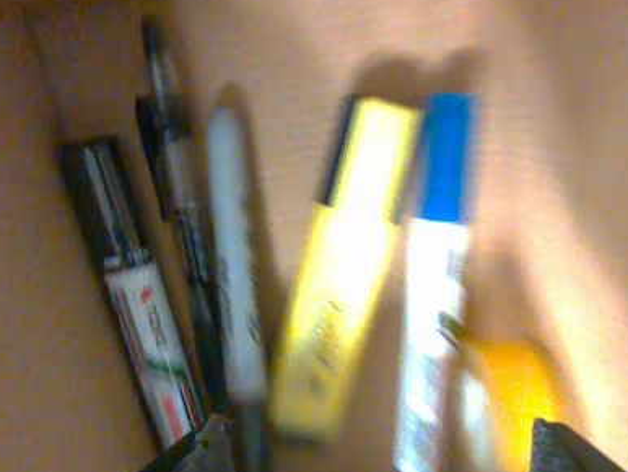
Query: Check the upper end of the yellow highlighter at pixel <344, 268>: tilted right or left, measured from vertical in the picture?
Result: right
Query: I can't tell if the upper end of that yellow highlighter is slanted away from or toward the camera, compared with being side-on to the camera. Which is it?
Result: toward
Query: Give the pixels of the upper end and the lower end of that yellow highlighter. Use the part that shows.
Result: <388, 101> and <298, 438>
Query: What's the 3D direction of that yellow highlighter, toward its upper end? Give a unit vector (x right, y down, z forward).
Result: [0.23, -0.94, -0.25]
